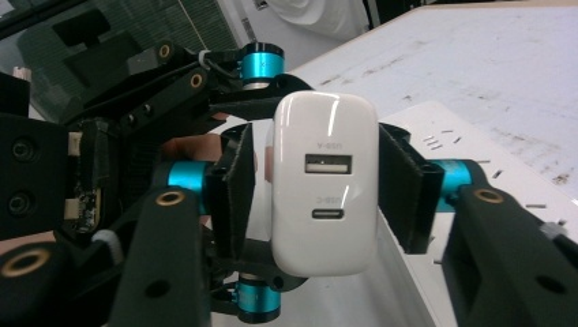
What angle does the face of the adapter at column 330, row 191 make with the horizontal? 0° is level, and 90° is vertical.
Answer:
64 degrees
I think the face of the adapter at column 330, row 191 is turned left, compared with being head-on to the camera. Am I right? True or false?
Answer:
false
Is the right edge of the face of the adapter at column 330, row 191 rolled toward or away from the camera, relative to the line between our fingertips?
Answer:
away from the camera
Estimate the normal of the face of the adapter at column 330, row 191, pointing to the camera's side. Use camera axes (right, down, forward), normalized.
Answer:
[0.16, 0.01, -0.99]
